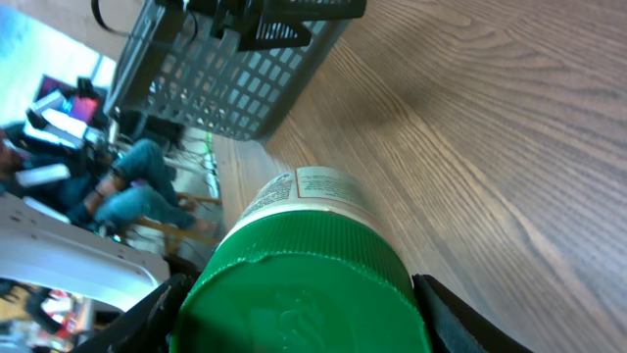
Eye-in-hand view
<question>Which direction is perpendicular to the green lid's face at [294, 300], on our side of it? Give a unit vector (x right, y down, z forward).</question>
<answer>[-0.02, 0.24, -0.97]</answer>
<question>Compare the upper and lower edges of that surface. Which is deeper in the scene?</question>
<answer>the lower edge</answer>
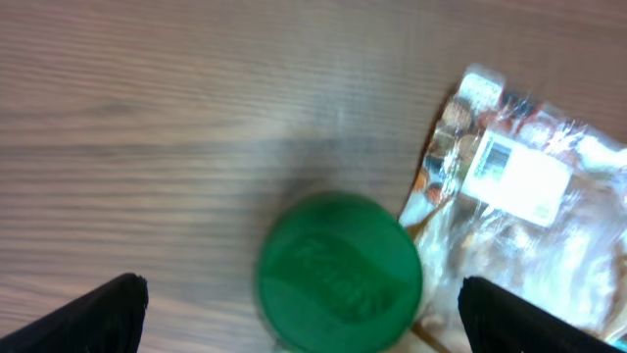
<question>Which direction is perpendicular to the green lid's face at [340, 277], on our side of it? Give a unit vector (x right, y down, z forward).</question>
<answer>[0.02, 0.06, -1.00]</answer>
